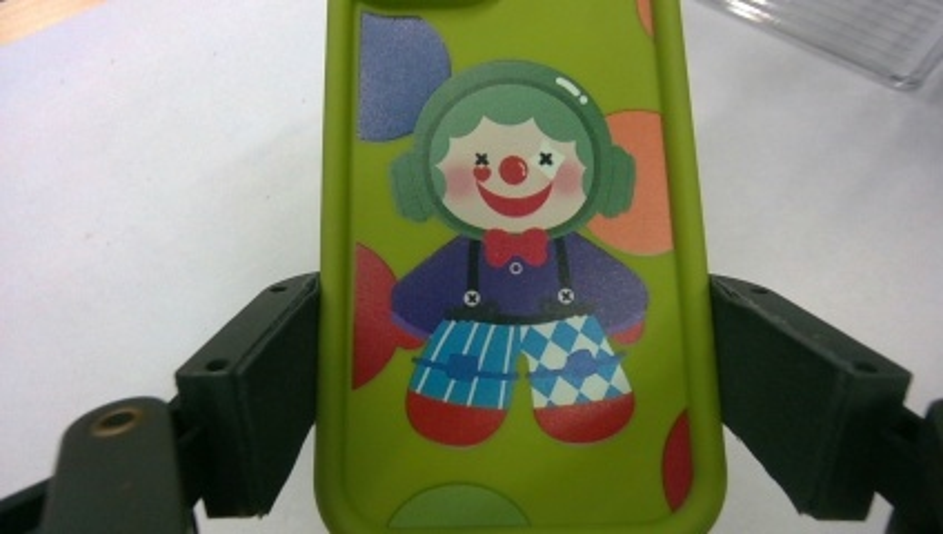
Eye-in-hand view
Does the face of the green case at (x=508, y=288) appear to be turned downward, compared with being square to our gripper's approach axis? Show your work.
Normal (right, down, forward): (0.00, -0.14, -0.99)
Fingers: (0.00, -0.30, 0.95)
Result: no
